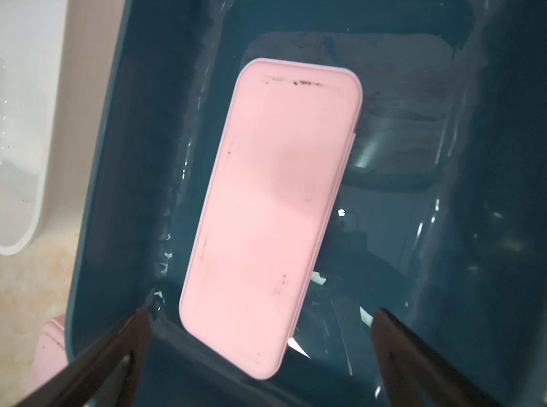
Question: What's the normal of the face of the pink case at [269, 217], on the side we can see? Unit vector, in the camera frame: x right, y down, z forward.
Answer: [-0.30, 0.02, -0.95]

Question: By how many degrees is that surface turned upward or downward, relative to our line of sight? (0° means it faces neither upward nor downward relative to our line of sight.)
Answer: down by 5°

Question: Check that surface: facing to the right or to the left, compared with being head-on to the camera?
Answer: left

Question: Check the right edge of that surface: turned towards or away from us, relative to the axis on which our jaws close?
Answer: towards

